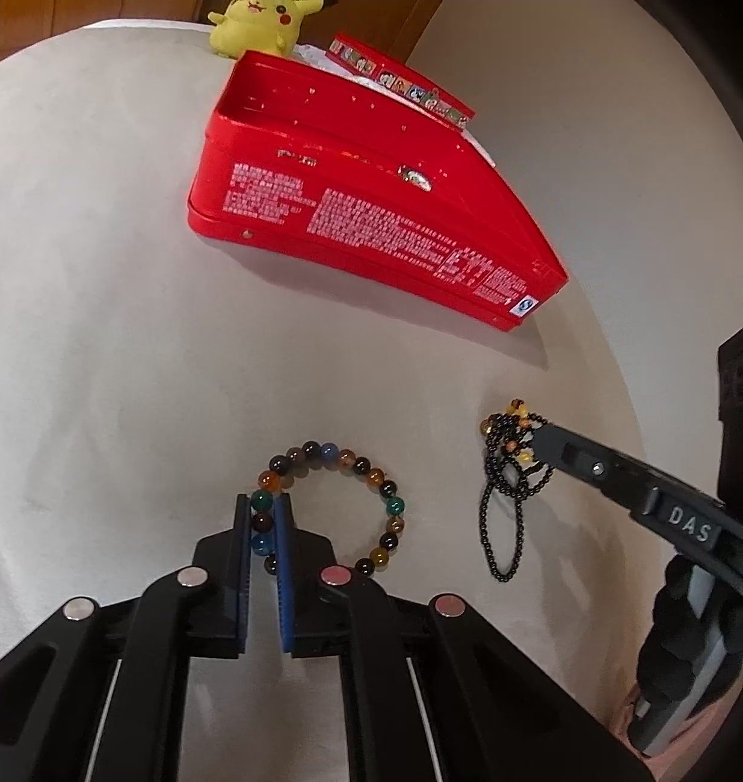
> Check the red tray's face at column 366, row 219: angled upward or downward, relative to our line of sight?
Downward
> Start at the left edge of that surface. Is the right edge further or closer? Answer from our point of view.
Further
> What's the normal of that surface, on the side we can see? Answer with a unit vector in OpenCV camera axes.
[0.12, 0.87, -0.47]
